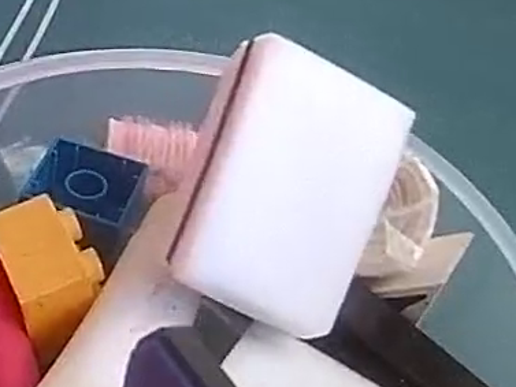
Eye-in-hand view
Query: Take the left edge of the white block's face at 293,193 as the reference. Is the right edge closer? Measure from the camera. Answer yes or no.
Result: no
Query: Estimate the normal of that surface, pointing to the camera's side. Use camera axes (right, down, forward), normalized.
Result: [0.37, 0.12, -0.92]
